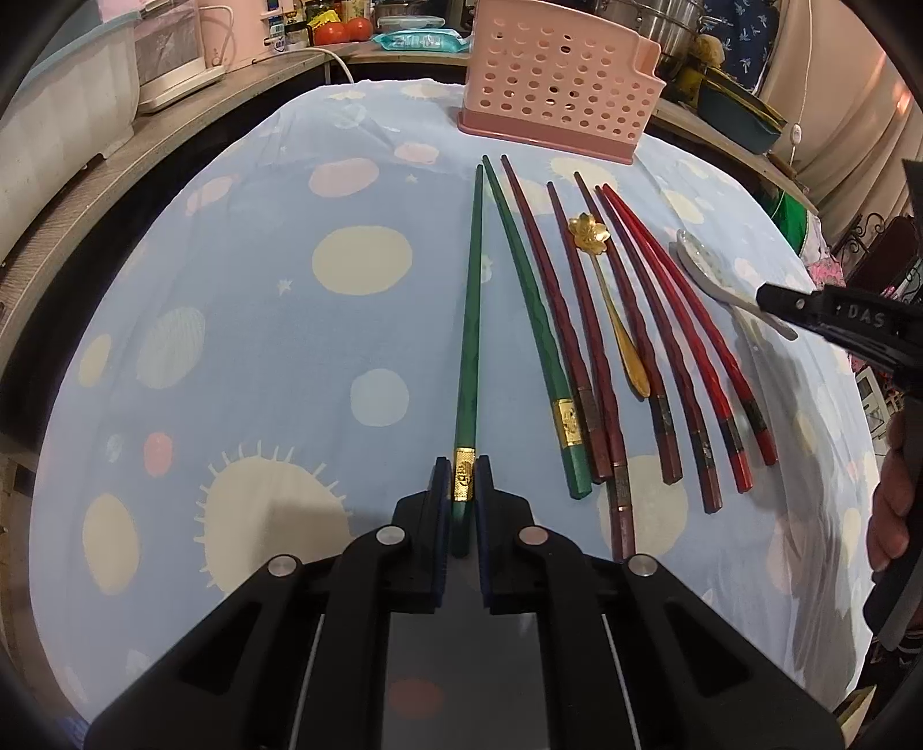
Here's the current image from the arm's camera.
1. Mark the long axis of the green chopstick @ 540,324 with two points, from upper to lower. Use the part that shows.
484,155 and 582,498
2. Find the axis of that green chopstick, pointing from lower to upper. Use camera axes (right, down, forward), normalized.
x=-0.12, y=-0.88, z=0.45
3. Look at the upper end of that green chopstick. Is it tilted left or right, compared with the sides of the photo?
left
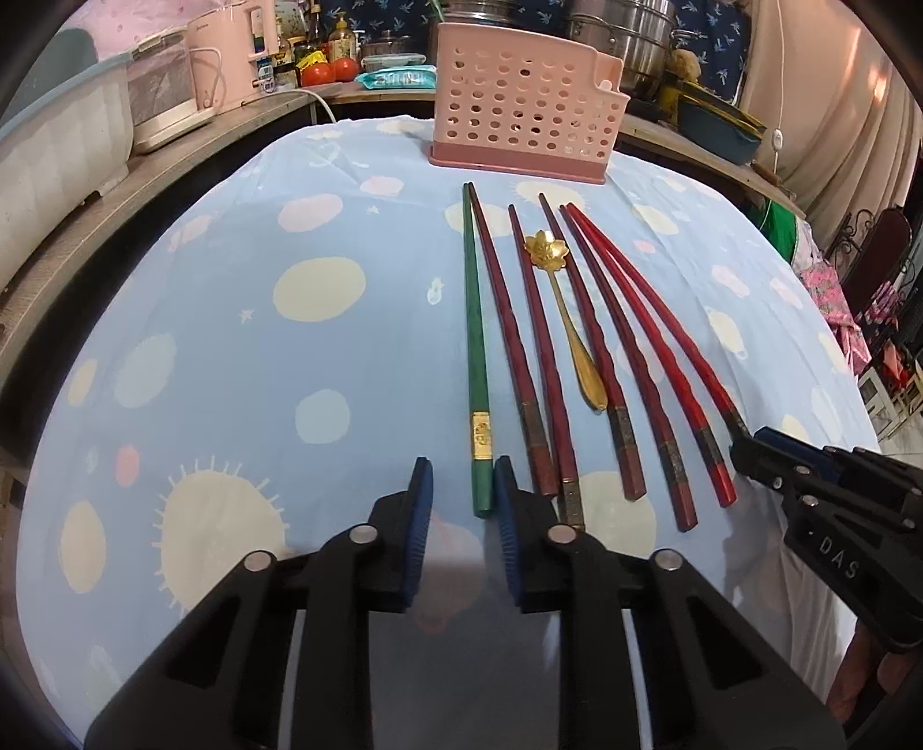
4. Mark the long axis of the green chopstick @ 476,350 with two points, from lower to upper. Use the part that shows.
484,517 and 465,183
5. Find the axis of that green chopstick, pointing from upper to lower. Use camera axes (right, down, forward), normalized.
x=0.02, y=0.82, z=-0.57
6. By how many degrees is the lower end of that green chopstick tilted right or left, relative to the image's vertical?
3 deg right
